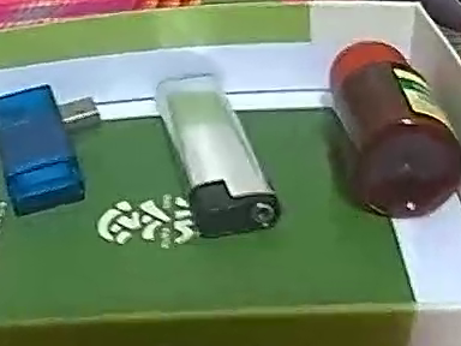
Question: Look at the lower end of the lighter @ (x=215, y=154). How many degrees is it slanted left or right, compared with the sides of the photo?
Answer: 22 degrees right

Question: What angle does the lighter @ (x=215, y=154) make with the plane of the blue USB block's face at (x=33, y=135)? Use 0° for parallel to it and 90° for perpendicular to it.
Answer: 1 degree

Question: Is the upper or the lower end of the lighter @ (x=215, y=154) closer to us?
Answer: the lower end

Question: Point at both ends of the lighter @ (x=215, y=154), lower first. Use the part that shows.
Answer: (x=246, y=236) and (x=181, y=74)

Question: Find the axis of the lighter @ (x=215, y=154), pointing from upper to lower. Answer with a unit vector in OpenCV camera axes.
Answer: [0.22, 0.55, -0.81]

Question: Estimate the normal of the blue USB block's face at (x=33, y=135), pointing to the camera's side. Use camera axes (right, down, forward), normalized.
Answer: [-0.05, -0.81, -0.59]

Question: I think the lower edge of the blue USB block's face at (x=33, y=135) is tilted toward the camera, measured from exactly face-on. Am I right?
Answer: yep

